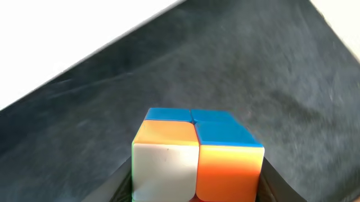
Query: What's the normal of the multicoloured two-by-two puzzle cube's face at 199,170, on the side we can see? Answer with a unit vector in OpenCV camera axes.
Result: (0.00, 0.15, -0.99)
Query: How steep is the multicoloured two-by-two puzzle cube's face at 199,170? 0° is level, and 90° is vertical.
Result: 16 degrees
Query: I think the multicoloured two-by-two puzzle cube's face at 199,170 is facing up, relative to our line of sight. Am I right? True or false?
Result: false
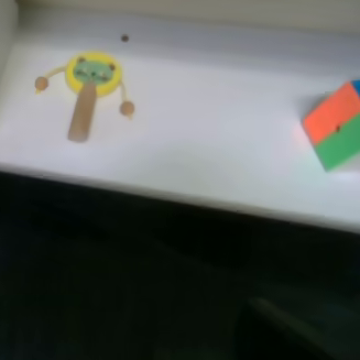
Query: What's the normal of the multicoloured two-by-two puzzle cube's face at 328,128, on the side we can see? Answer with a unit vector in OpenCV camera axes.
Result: (-0.89, 0.14, -0.43)
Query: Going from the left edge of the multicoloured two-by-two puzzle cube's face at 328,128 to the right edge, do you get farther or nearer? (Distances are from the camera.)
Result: nearer
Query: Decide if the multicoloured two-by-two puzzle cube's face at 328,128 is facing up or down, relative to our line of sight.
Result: down
